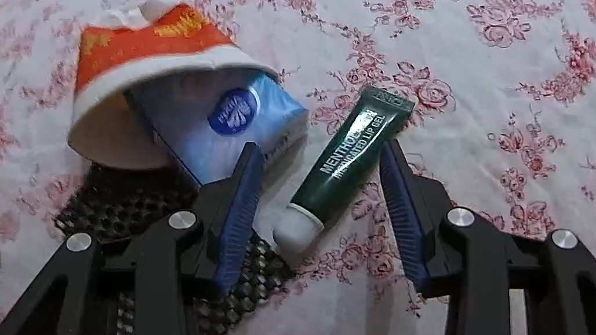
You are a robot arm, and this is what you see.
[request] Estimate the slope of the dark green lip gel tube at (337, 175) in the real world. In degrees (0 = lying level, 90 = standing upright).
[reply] 3 deg
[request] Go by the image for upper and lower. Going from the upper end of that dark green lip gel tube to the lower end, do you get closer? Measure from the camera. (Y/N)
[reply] Y
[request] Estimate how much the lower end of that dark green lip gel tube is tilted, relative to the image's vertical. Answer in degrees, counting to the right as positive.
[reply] -34
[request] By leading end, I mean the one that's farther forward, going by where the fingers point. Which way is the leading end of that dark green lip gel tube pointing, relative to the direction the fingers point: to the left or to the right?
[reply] Right
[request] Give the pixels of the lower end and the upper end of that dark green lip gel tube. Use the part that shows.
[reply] (278, 258) and (393, 88)
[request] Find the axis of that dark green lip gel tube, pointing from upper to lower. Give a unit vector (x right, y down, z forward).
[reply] x=-0.57, y=0.76, z=-0.31
